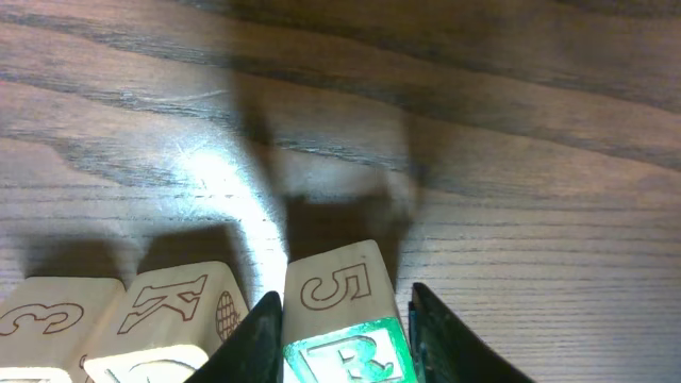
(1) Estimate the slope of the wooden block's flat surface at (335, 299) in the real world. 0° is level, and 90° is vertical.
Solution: 89°
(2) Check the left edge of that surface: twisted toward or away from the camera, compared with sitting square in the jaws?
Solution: away
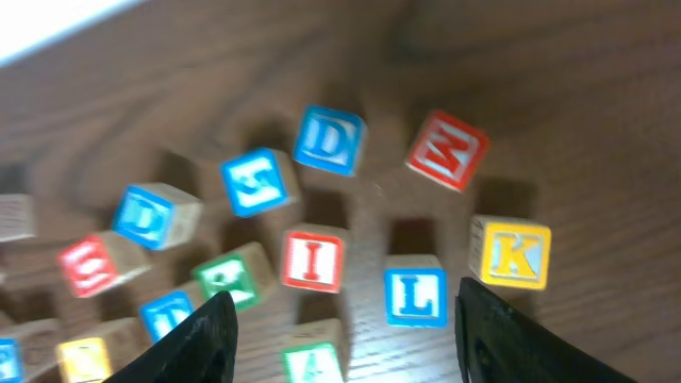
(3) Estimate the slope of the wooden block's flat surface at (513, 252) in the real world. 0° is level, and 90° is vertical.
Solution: 1°
